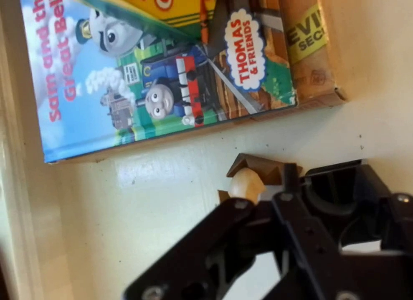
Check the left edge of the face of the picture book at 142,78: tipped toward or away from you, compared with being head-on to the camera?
Away from me.

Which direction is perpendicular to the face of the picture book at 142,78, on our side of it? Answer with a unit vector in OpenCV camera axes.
[-0.53, 0.03, -0.84]

